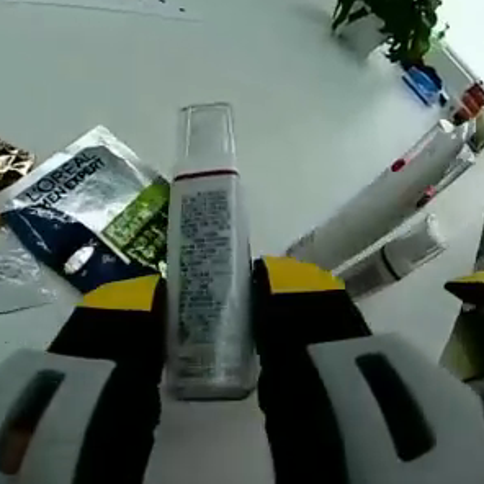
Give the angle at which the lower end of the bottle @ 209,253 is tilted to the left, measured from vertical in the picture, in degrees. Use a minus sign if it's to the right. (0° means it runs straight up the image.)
-1
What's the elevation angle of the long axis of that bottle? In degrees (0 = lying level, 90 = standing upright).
3 deg.
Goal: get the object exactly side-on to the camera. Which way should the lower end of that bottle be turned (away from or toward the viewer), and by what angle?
Turn it 27 deg away from the viewer.
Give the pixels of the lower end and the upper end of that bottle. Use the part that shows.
210,399 and 207,104
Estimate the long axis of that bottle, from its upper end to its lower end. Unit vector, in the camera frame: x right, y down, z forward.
x=0.07, y=0.91, z=-0.40
